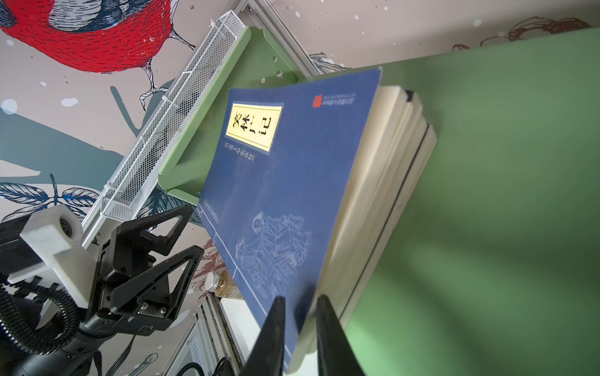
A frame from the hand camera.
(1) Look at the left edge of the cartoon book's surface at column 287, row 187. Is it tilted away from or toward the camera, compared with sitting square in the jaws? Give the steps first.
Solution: Normal (right, down, forward): (-0.76, -0.19, -0.63)
Line between the fingertips: (1.00, 0.00, 0.01)
Result: away
